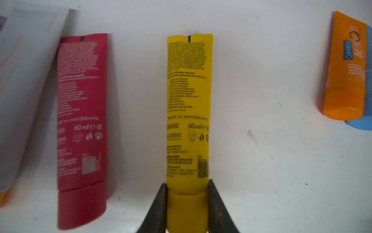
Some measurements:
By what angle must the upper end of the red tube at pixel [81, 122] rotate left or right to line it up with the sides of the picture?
turn it 1 degree left
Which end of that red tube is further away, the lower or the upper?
upper
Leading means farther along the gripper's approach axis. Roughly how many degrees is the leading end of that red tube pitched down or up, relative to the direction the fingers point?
50 degrees up
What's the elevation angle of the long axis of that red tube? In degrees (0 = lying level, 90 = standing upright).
6 degrees
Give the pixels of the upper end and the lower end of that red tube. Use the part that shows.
[83, 25] and [80, 226]
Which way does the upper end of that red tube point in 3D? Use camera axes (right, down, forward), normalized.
x=-0.17, y=-0.96, z=0.21
